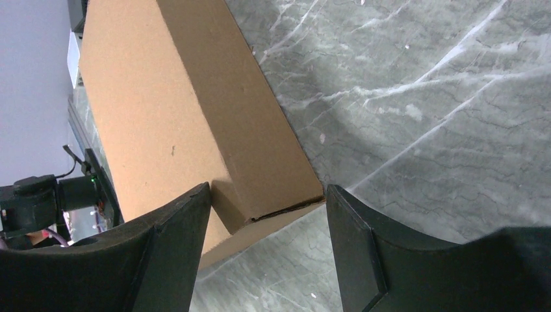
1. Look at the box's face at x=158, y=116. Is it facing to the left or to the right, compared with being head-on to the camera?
To the left
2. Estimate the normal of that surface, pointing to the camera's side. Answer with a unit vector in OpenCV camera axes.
[-0.70, 0.12, -0.70]
